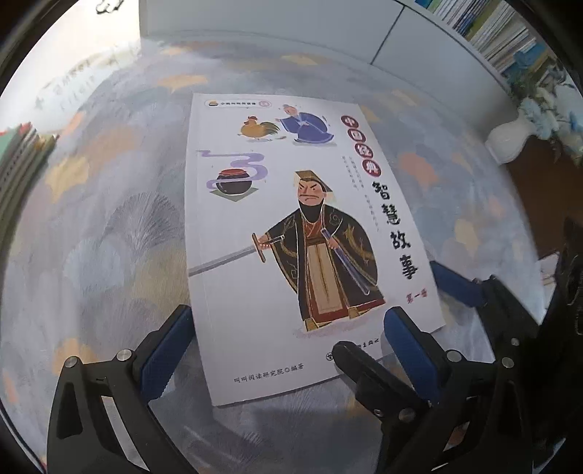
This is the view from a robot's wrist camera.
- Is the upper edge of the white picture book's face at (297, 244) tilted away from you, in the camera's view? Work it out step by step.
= Normal (right, down, forward): [0.25, -0.39, -0.89]
Result: yep
